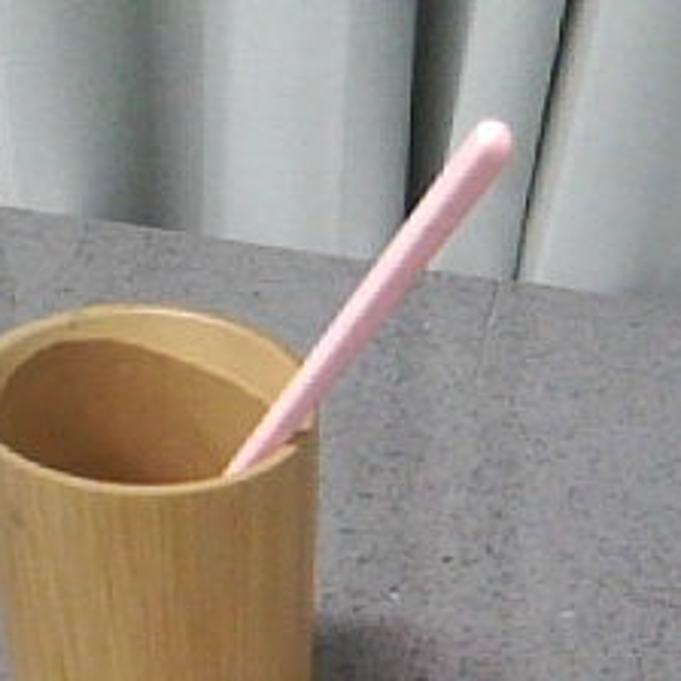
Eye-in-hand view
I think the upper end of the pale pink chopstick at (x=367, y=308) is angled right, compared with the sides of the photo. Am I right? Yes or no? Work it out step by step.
Ends: upper (x=505, y=125); lower (x=236, y=480)
Result: yes
